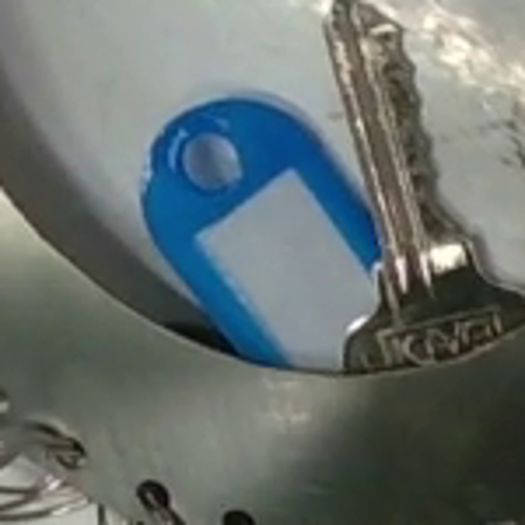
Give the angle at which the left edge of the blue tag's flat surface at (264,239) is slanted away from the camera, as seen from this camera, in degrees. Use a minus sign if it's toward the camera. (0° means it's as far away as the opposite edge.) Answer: 16
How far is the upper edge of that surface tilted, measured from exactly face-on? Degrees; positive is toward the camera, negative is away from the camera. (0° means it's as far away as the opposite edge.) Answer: 11
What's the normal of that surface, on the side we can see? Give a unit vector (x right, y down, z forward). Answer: x=-0.28, y=0.20, z=-0.94
